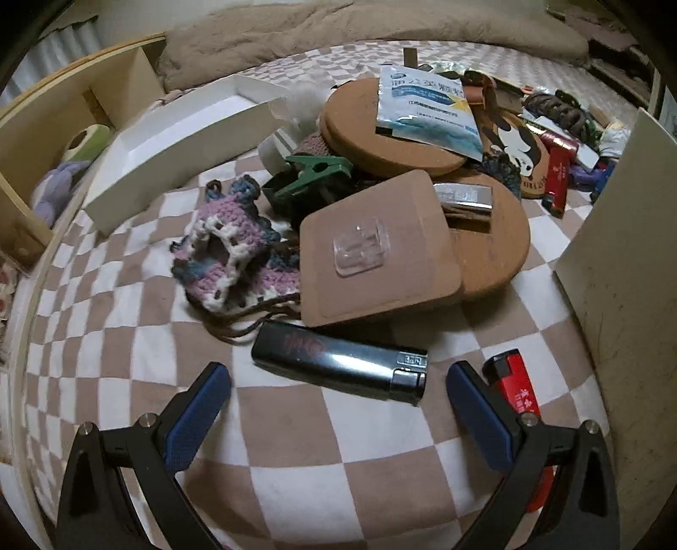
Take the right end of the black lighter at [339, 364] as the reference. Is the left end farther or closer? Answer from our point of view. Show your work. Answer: Ends: left [253, 340]; right [426, 383]
Axis, right to left (right, down, forward): [-0.95, -0.17, 0.25]
Result: Farther.
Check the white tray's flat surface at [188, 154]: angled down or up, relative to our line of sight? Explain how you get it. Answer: Normal (right, down, forward): [0.52, 0.68, -0.51]
Result: Down.
